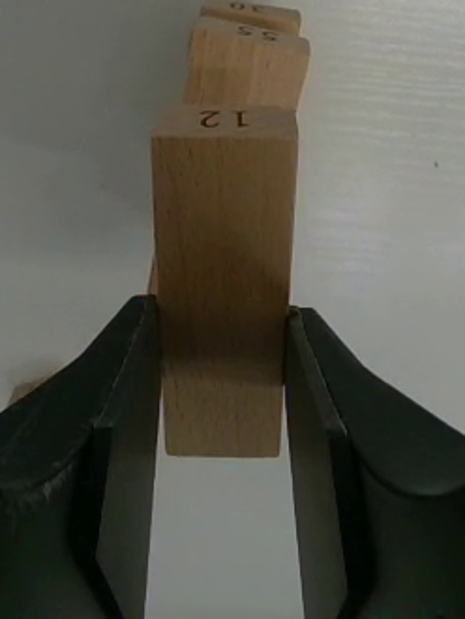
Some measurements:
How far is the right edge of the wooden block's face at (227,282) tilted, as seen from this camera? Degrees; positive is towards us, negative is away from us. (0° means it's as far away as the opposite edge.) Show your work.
Normal (right, down, forward): [0.01, 0.57, -0.82]
Result: 0

